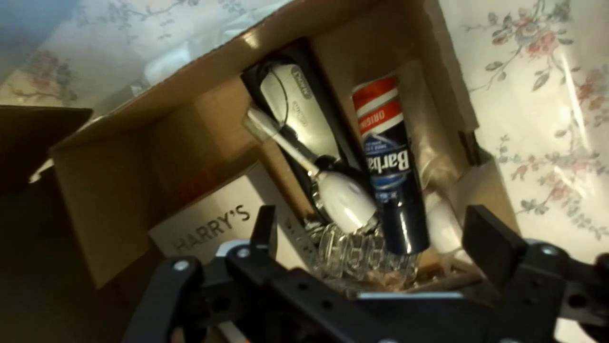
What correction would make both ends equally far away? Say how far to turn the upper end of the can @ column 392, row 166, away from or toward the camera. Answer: Turn it 10° away from the camera
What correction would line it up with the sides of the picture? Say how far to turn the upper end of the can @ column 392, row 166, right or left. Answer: Turn it 12° right
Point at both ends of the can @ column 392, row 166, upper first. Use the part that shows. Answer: column 374, row 80 and column 411, row 254
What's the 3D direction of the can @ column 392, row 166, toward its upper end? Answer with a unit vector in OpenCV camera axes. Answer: (-0.24, -0.96, -0.12)
